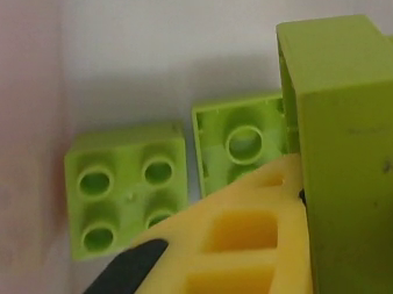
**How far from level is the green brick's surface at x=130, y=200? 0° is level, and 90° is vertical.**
3°

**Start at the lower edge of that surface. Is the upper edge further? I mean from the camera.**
No

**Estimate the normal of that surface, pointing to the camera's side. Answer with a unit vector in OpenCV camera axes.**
x=0.06, y=0.34, z=-0.94

